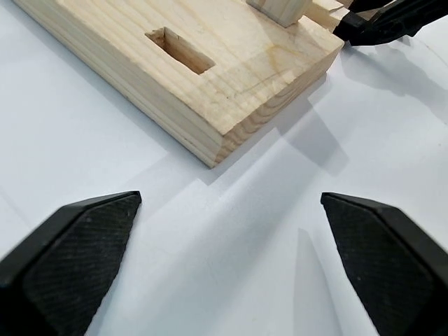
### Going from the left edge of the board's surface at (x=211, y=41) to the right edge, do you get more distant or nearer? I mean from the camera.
more distant

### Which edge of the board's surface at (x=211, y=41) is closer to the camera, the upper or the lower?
lower

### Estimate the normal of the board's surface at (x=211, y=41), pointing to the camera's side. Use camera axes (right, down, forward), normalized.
[0.21, -0.53, -0.82]

